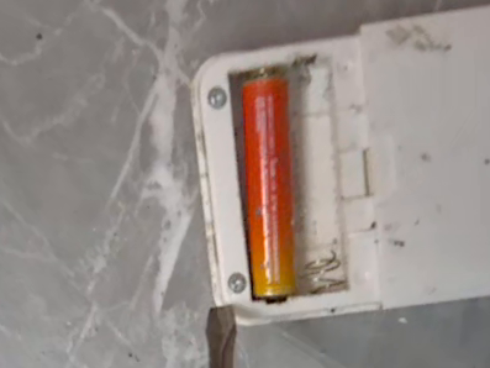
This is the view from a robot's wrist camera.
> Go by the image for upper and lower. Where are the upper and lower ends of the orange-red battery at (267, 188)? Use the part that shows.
(261, 68) and (273, 300)
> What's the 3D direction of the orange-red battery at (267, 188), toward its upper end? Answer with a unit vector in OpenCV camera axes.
(-0.06, -0.99, 0.11)
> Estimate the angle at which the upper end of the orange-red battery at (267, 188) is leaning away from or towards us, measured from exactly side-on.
6° away
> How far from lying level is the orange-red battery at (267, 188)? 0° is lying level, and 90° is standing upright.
4°
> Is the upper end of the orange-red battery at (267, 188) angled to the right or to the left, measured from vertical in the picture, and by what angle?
3° left
